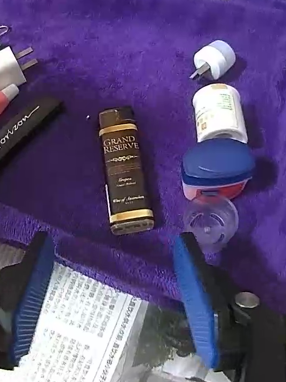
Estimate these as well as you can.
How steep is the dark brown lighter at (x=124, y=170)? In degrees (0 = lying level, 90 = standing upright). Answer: 1°.
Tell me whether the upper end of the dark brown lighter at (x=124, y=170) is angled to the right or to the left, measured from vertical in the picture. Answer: Left.
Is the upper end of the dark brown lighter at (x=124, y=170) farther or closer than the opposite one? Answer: Farther.
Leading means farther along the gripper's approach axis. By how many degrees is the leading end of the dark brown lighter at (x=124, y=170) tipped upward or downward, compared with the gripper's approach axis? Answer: Up by 44°.
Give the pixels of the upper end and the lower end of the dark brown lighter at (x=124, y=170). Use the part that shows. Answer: (x=113, y=108) and (x=133, y=232)
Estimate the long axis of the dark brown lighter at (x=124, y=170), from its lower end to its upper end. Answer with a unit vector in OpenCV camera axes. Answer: [-0.17, -0.89, 0.41]
